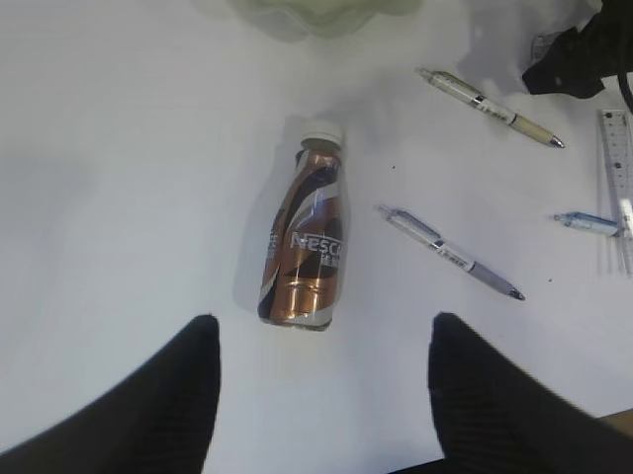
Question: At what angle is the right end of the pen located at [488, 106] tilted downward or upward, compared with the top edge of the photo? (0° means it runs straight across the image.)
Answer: downward by 29 degrees

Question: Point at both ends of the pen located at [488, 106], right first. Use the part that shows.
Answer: [563, 148] and [417, 66]

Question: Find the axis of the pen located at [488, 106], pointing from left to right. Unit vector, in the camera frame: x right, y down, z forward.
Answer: x=0.88, y=0.48, z=0.05

